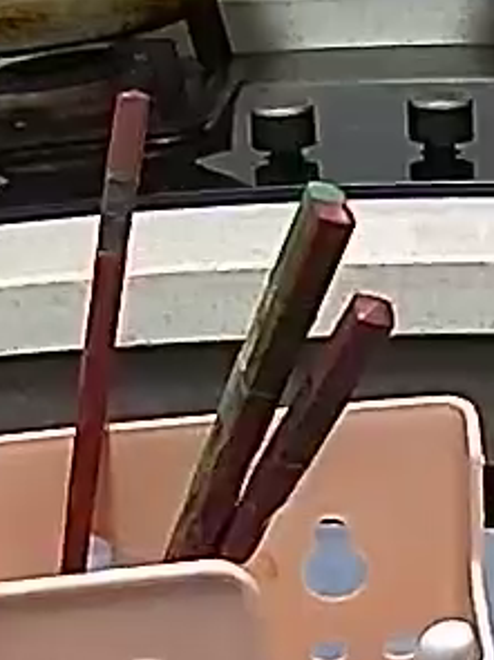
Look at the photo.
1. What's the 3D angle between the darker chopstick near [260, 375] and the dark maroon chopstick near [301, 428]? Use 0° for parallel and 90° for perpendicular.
12 degrees
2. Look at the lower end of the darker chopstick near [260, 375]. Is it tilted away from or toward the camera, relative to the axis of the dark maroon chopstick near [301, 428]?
toward the camera
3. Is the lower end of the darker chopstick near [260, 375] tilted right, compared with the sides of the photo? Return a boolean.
false
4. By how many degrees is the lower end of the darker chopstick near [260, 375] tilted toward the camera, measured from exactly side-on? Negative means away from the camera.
-33
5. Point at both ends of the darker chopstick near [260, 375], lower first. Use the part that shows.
[185, 564] and [338, 188]
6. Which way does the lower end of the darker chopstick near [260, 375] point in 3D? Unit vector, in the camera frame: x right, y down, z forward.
[-0.31, 0.80, 0.51]
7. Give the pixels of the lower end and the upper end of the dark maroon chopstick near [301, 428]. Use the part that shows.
[226, 562] and [378, 296]
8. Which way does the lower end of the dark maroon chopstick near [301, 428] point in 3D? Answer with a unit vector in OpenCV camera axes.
[-0.32, 0.67, 0.67]
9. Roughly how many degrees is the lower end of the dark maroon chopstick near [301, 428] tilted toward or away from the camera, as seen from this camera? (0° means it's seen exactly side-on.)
45 degrees away from the camera
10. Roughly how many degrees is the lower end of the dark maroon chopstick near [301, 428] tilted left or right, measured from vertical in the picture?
30 degrees left
